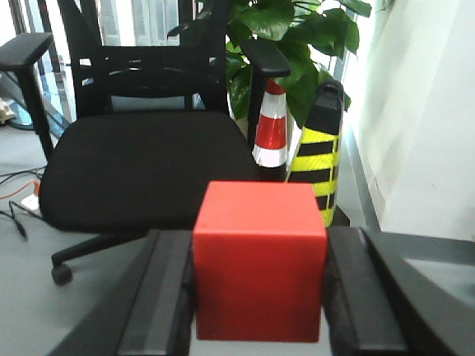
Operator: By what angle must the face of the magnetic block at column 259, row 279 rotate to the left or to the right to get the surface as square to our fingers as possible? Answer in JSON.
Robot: {"turn": "left", "degrees": 4}
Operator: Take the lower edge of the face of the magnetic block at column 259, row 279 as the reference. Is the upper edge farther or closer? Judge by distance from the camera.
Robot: closer
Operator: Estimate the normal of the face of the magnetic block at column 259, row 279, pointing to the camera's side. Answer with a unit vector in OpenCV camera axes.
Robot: (0.04, 0.42, -0.91)
